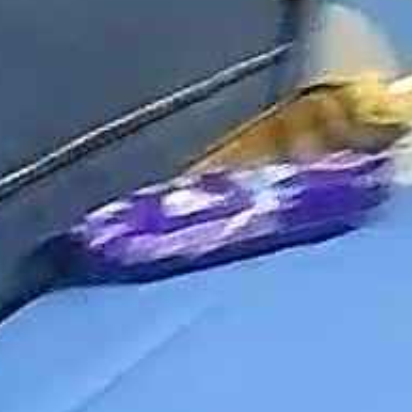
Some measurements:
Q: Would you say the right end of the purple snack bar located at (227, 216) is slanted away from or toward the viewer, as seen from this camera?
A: away from the viewer
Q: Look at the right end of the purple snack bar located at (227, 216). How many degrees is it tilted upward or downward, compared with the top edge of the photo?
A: upward by 12°
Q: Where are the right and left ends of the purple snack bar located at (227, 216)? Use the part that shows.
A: (395, 183) and (61, 256)
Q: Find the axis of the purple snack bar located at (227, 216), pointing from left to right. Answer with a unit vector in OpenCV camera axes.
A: (0.91, -0.20, 0.35)
